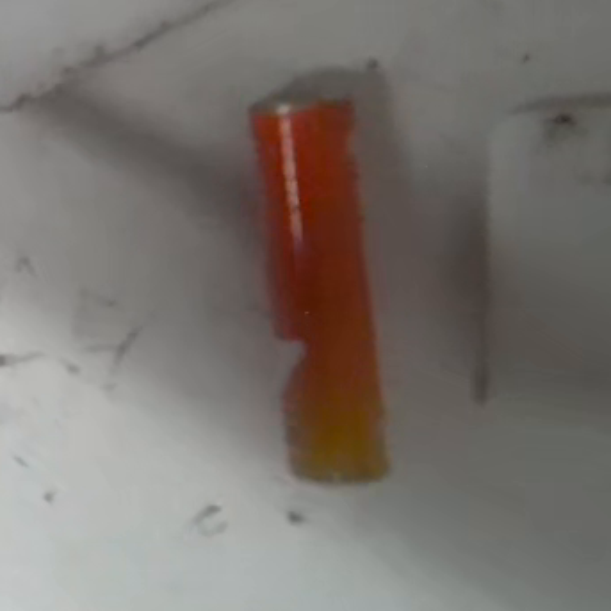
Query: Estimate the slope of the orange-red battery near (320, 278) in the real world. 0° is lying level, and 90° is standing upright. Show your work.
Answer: Ends: lower (343, 482); upper (298, 79)
Axis, upper to lower (right, down, forward): [0.09, 0.98, 0.16]
Up: [0.14, 0.16, -0.98]
Result: 0 degrees
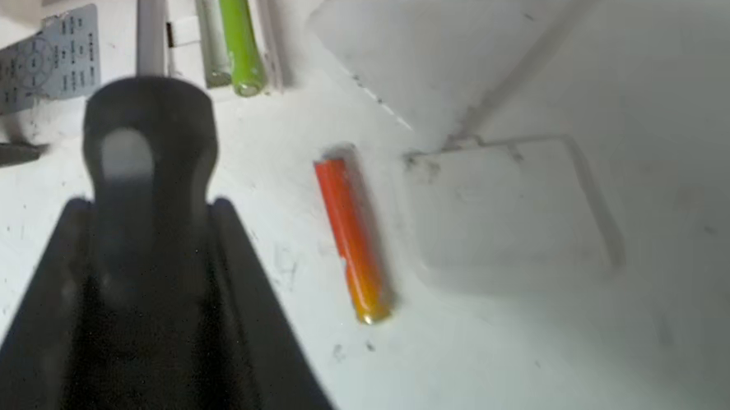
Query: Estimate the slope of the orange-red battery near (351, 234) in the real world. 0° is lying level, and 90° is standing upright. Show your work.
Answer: Ends: lower (376, 322); upper (329, 156)
Axis, upper to lower (right, down, forward): [0.25, 0.96, -0.08]
Up: [-0.12, 0.00, -0.99]
Result: 3 degrees
